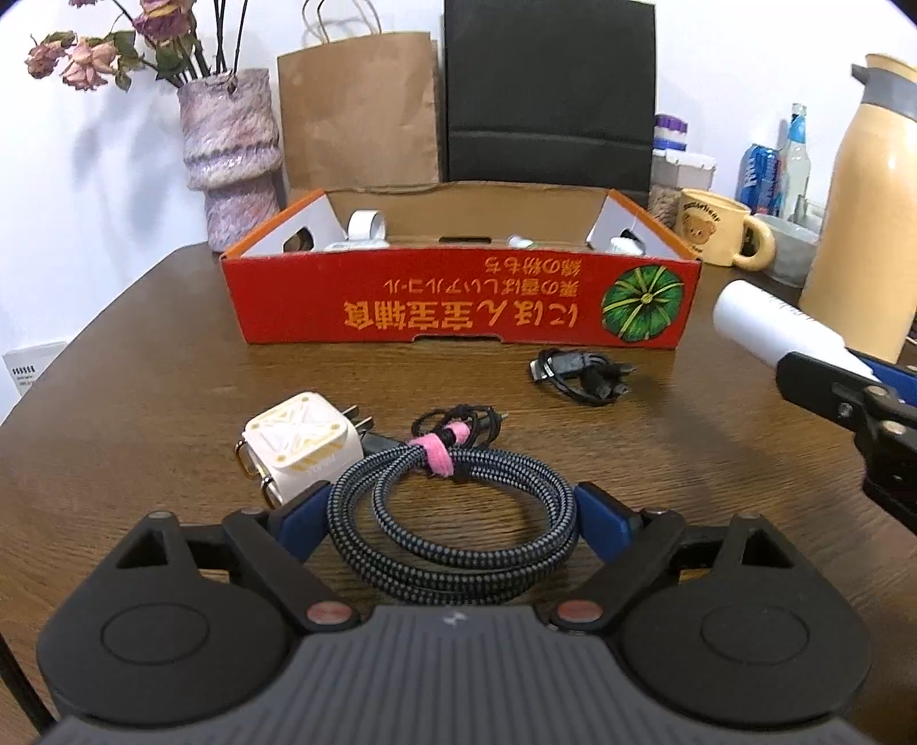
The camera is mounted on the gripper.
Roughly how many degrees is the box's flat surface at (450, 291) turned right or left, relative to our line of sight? left by 3°
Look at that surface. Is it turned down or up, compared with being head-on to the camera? down
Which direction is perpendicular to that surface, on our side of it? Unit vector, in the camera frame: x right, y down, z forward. (-0.04, 0.63, -0.78)
